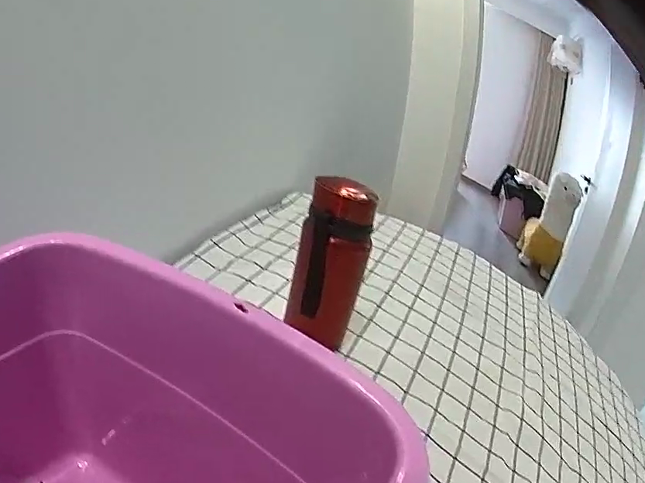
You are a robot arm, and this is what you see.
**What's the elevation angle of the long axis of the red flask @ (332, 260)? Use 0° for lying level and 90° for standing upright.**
86 degrees

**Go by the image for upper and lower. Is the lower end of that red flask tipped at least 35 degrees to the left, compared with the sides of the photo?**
no

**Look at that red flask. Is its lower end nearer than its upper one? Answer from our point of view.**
no

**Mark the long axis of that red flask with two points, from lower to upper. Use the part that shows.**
(307, 340) and (352, 179)

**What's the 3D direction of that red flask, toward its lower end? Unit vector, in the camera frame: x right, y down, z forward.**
(-0.28, 0.90, 0.33)

